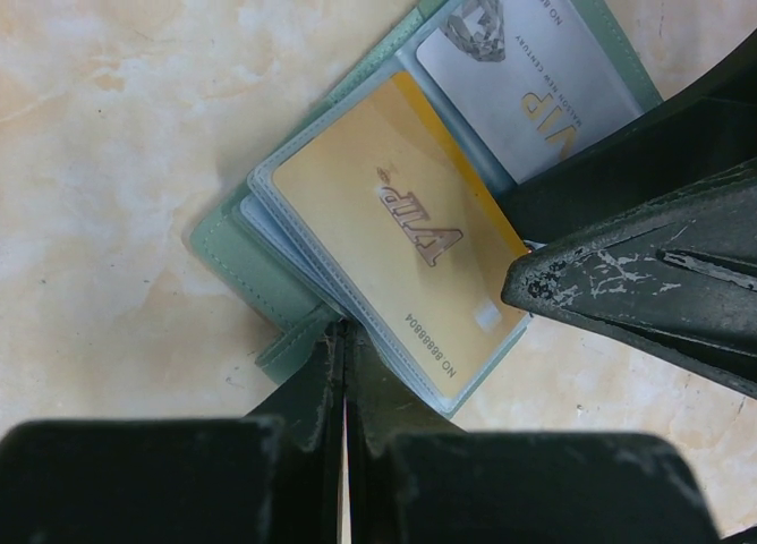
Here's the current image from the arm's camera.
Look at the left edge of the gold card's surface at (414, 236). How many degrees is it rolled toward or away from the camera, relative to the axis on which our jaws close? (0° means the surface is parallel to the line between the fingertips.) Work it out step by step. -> Normal (right, down, forward): (0.39, 0.03, -0.92)
Line between the fingertips: (1.00, 0.00, 0.07)
Result: 19° toward
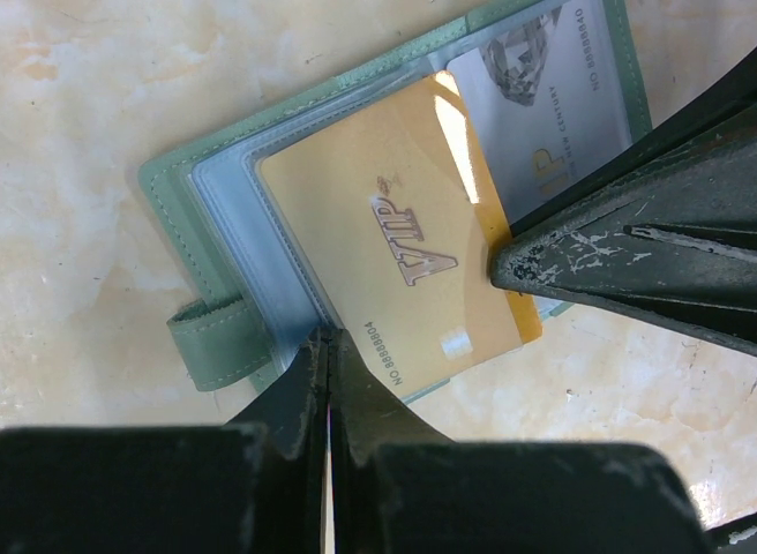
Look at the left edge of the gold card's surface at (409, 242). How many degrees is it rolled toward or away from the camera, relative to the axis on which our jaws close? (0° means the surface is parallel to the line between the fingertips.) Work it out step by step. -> Normal (right, down, forward): (0.16, 0.25, -0.95)
Line between the fingertips: (1.00, 0.00, 0.10)
Result: 4° toward
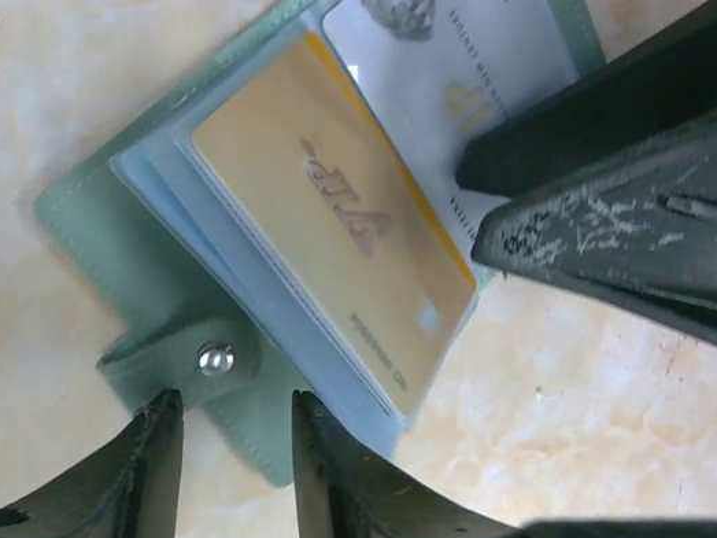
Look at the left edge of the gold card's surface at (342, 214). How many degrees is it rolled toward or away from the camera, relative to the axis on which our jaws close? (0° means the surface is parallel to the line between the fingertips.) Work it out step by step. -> Normal (right, down, forward): (0.75, -0.19, -0.63)
Line between the fingertips: (0.98, 0.01, 0.20)
Result: 37° toward
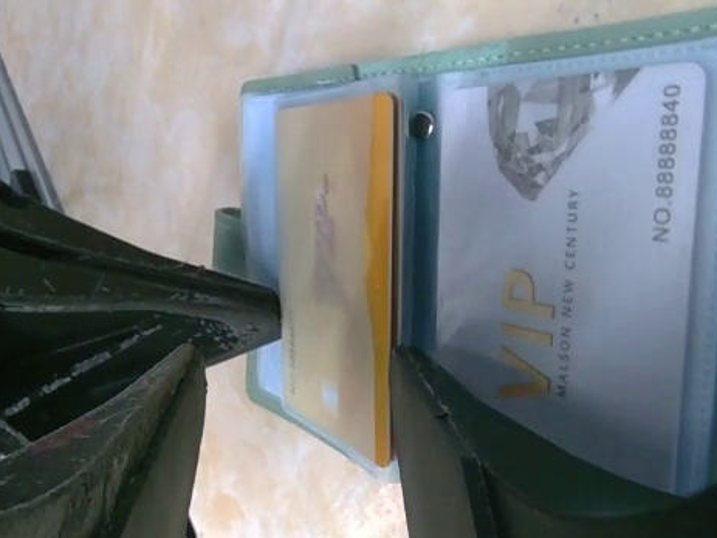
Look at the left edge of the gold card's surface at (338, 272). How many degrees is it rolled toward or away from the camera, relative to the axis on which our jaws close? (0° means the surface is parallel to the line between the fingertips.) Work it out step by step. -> Normal (right, down, forward): (-0.79, 0.10, -0.60)
Line between the fingertips: (1.00, 0.01, 0.07)
Result: 57° away
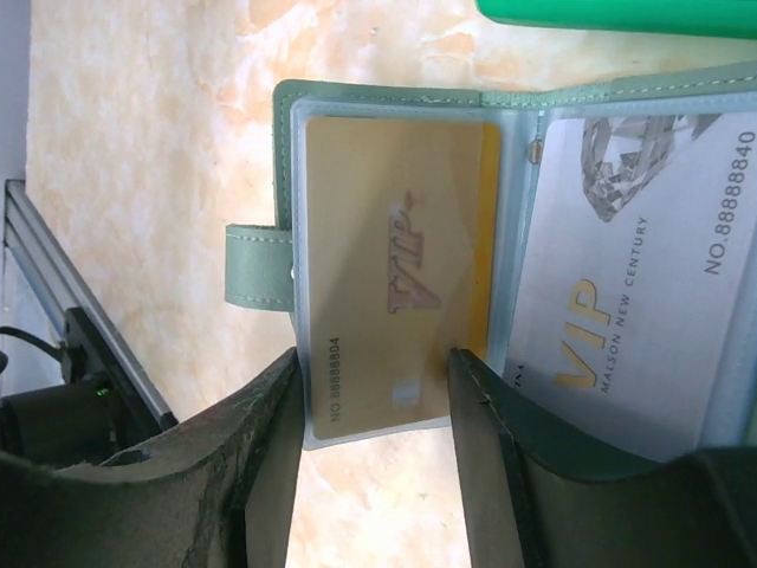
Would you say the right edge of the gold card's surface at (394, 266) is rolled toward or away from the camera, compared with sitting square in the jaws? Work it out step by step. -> Normal (right, down, forward): (0.36, 0.22, -0.91)
Line between the fingertips: (1.00, 0.01, -0.02)
Result: away
